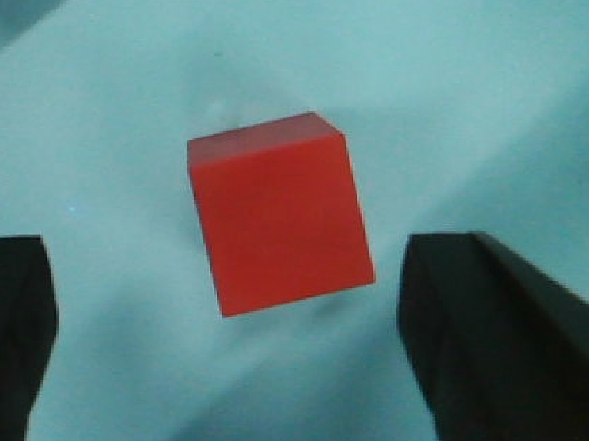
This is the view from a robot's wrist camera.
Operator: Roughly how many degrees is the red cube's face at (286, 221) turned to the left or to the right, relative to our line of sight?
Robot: 11 degrees right.
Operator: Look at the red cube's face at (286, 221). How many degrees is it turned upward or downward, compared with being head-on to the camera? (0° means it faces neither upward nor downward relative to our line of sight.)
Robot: 13 degrees down.
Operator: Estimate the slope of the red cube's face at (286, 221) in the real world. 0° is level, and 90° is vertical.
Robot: 2 degrees.
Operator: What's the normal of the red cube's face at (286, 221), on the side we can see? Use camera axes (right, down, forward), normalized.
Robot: x=0.20, y=0.22, z=-0.95
